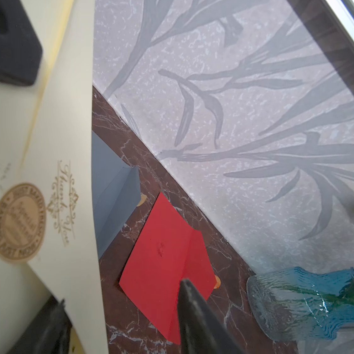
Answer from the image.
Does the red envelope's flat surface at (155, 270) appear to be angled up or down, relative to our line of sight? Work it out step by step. Normal (right, down, forward): [0.75, -0.46, -0.47]
Result: Up
